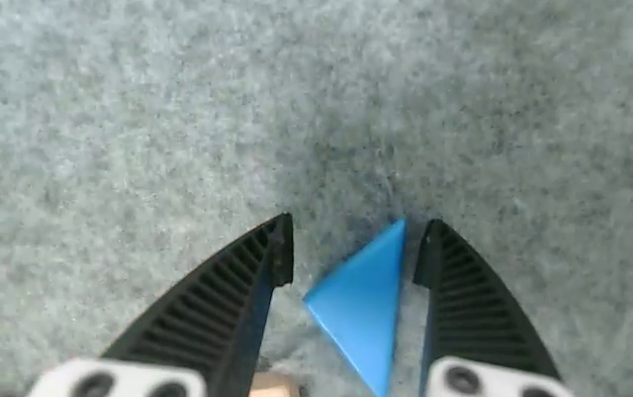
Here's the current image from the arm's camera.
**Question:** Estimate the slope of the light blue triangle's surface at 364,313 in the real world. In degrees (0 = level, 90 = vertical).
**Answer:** 10°

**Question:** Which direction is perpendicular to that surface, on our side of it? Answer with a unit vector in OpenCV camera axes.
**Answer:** (-0.07, 0.03, -1.00)

